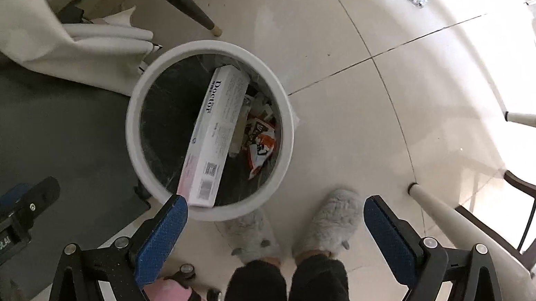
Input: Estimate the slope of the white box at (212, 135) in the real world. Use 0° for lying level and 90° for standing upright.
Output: 19°
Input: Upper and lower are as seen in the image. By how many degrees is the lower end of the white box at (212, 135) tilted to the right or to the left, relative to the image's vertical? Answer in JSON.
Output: {"direction": "left", "degrees": 16}
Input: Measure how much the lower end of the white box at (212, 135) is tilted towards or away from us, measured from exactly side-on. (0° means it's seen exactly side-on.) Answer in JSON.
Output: {"direction": "towards", "degrees": 6}
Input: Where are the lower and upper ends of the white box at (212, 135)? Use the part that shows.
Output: (194, 206) and (234, 66)
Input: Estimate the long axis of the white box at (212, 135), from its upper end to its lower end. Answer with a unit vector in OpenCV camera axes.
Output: x=-0.25, y=0.96, z=-0.09
